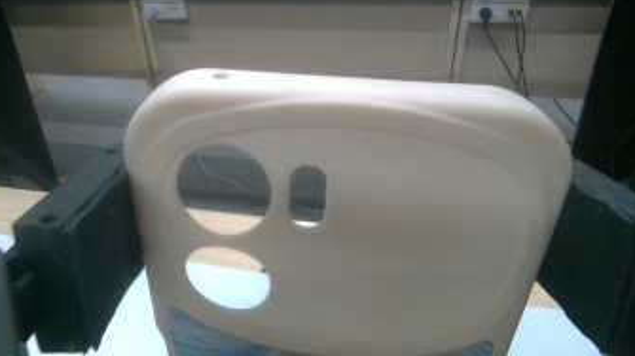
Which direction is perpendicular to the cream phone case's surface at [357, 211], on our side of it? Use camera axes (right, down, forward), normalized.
[-0.06, 0.42, -0.90]
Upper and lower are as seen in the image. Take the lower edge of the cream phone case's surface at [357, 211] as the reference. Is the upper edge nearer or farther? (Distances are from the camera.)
Nearer.
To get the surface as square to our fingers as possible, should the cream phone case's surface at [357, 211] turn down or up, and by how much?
Turn it up by 1°.
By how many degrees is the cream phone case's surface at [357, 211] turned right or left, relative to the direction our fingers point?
Left by 7°.
